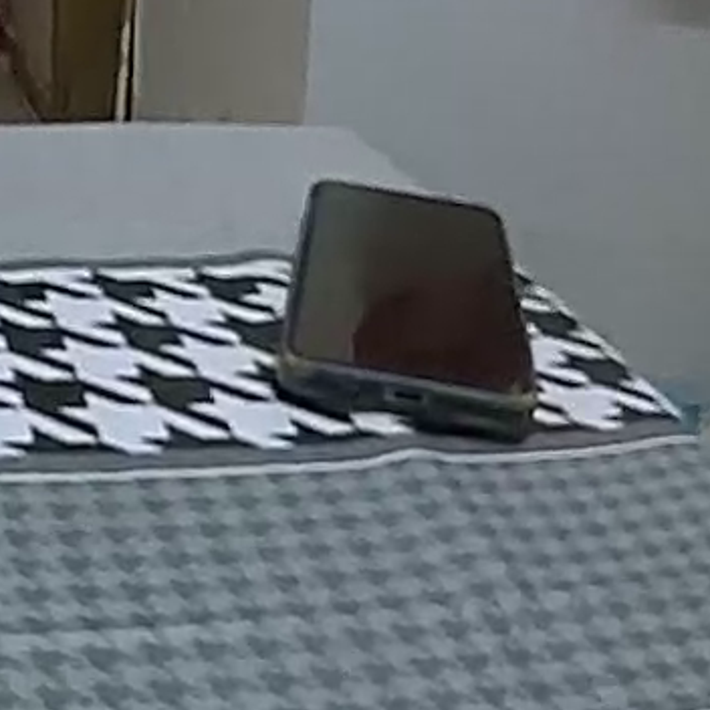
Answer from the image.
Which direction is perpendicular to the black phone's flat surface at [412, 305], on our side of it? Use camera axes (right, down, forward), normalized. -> x=0.15, y=-0.88, z=-0.45
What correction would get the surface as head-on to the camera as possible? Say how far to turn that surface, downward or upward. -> Turn it down by 66°
